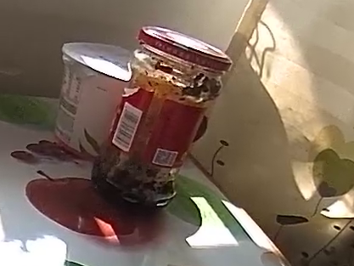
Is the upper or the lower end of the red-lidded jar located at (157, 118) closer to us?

upper

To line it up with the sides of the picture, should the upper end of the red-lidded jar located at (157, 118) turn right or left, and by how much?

turn it left by 23°

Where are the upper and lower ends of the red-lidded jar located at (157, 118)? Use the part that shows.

(192, 37) and (123, 201)

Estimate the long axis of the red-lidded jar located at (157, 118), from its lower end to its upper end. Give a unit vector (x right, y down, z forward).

x=0.38, y=-0.87, z=-0.30

